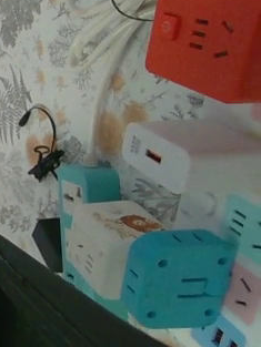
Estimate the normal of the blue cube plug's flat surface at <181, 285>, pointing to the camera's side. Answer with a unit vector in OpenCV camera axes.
[0.53, 0.45, -0.72]
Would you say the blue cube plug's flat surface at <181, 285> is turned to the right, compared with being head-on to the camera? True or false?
True
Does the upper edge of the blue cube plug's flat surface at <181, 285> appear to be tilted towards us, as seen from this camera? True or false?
True
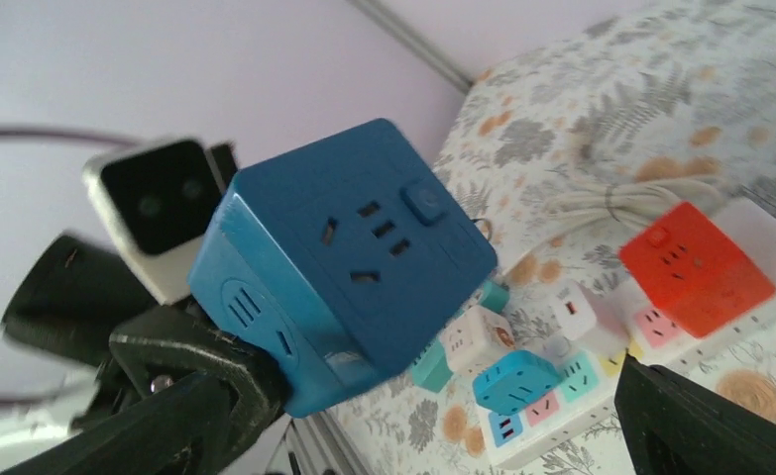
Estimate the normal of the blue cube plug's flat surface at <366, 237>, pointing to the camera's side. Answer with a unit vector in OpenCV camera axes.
[0.39, -0.38, -0.84]
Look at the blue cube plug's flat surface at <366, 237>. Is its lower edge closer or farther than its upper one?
Closer
